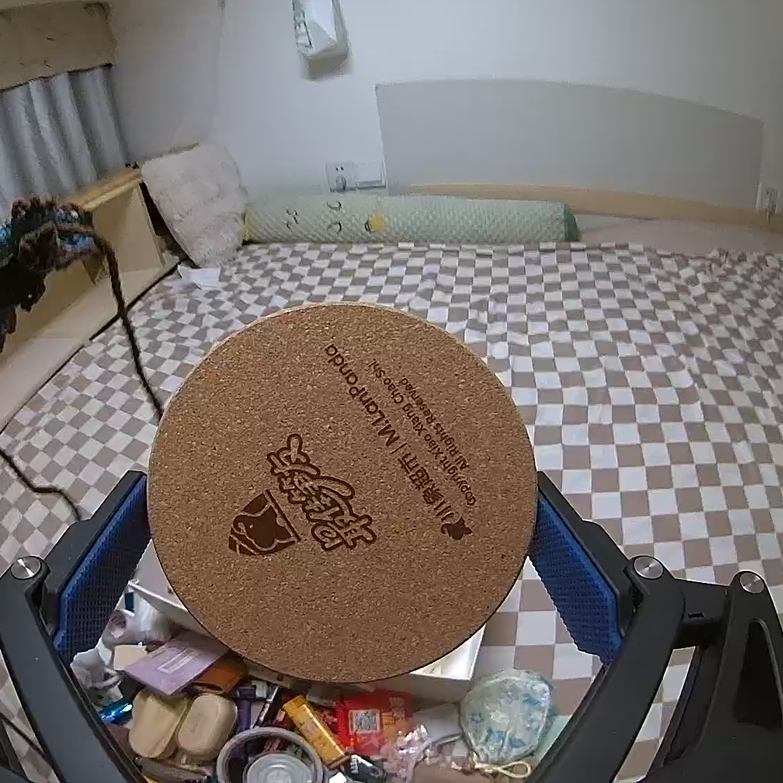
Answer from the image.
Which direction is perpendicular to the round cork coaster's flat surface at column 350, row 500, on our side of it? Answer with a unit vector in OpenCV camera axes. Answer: x=0.07, y=-0.19, z=-0.98
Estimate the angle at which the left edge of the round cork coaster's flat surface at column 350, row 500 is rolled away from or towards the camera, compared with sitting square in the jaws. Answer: 3° away from the camera
